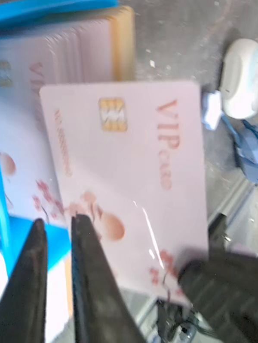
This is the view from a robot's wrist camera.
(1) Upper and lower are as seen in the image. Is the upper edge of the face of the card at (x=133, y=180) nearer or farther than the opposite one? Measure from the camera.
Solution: nearer
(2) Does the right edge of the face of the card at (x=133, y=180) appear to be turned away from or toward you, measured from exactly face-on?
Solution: toward
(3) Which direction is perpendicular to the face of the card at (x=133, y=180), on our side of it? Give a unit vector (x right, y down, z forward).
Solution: (-0.23, 0.55, -0.80)
